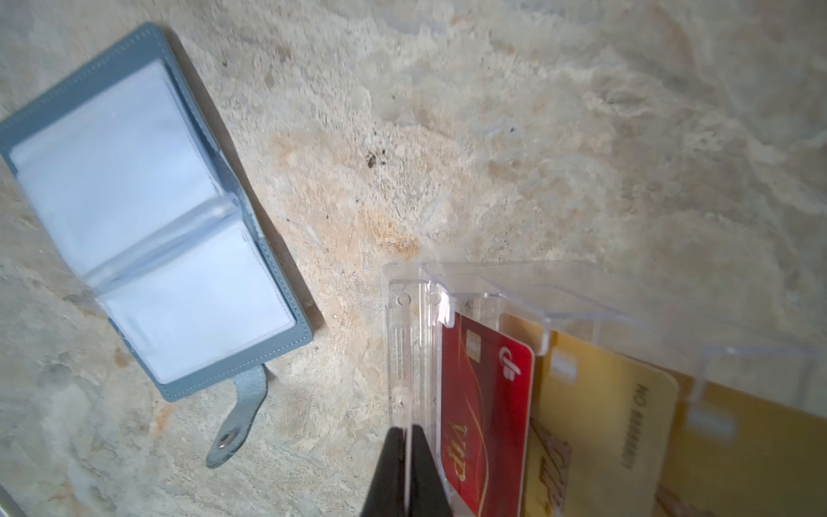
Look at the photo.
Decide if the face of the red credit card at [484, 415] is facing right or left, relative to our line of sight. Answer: Left.
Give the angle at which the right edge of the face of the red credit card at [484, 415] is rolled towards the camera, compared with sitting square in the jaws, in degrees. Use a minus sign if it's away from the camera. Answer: 58
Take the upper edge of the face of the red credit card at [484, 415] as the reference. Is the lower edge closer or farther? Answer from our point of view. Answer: Farther.
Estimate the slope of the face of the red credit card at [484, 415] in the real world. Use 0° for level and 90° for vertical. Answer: 56°.
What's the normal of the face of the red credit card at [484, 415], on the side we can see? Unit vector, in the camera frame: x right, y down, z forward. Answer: x=-0.82, y=0.11, z=-0.57
